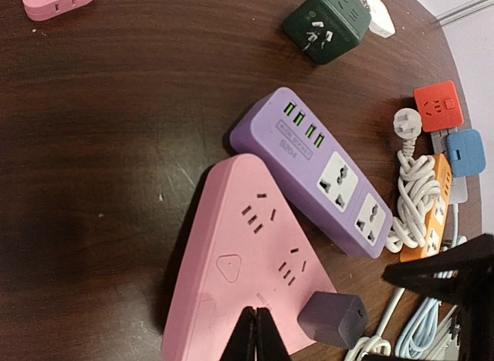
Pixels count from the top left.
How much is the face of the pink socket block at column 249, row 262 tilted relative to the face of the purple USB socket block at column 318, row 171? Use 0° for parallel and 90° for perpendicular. 11°
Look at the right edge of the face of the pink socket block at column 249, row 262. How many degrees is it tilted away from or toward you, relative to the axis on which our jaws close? Away by 37°
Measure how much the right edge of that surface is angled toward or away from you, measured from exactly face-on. Away by 36°
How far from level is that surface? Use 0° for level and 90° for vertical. 11°
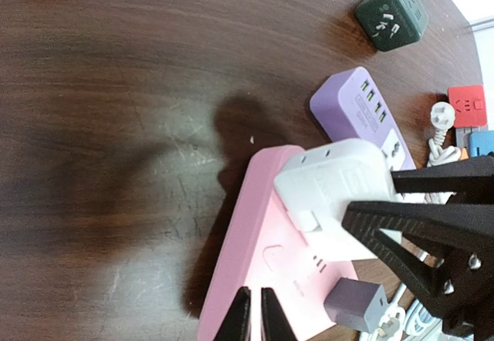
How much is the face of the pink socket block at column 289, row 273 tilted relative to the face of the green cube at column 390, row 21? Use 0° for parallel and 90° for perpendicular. 86°
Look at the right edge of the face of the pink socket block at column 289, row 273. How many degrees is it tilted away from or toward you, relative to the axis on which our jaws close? Away by 34°
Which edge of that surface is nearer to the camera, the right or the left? Left
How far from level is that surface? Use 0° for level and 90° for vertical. 7°
